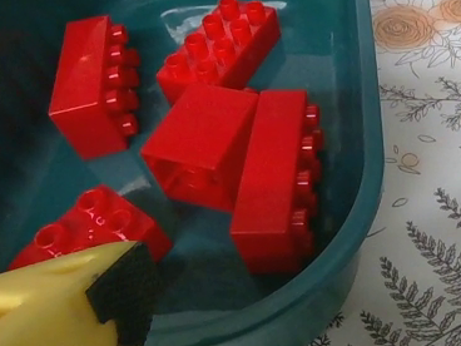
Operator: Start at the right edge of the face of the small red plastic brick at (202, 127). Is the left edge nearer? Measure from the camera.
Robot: No
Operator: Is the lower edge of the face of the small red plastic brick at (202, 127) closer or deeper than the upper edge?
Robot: Closer
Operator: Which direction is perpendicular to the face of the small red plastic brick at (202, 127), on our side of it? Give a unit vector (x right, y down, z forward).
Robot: (-0.22, -0.54, -0.81)
